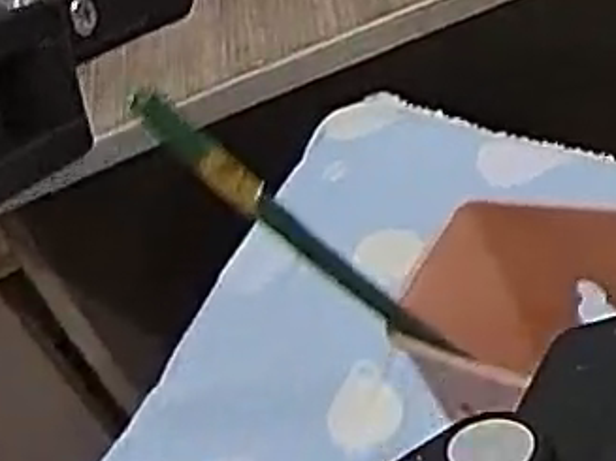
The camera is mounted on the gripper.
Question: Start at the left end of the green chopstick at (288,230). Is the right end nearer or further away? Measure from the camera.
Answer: further away

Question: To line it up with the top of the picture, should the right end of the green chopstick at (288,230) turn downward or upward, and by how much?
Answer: turn it up by 40°

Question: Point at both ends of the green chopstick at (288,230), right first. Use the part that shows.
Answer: (453,358) and (133,92)

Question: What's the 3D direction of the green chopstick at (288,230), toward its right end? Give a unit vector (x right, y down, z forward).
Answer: x=0.64, y=0.50, z=0.58

